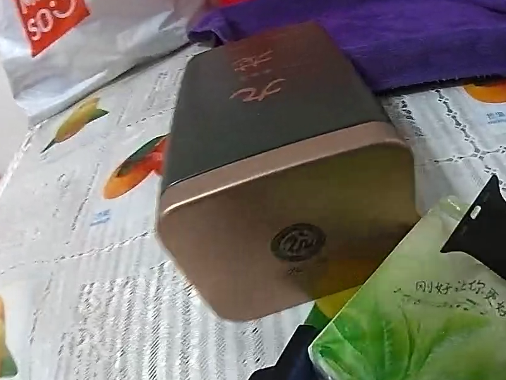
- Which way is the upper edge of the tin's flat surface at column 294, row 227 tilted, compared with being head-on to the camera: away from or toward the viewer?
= toward the viewer
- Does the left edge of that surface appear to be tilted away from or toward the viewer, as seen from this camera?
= toward the viewer
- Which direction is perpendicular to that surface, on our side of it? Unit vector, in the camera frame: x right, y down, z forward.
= x=0.09, y=0.59, z=-0.80
